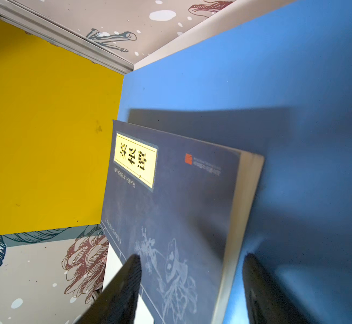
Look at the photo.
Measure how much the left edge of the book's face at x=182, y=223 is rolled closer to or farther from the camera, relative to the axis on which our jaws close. farther by 48 degrees
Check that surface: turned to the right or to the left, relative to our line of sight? left
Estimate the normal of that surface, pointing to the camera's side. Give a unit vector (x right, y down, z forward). (-0.80, -0.06, -0.60)
